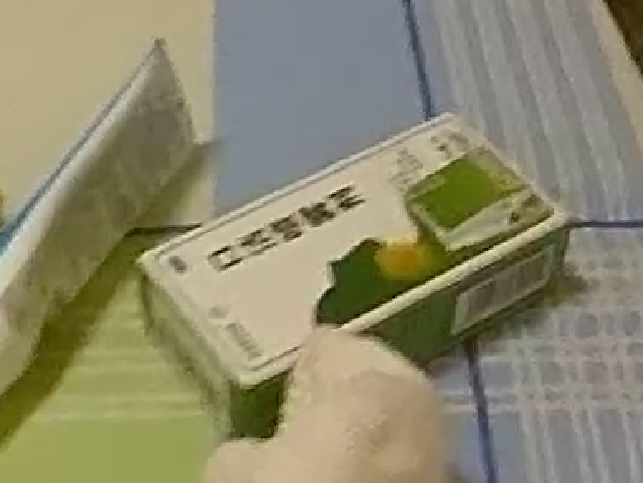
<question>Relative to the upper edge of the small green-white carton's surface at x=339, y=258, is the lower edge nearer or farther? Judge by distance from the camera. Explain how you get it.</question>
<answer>Normal (right, down, forward): x=0.02, y=-0.70, z=-0.72
Result: Nearer</answer>
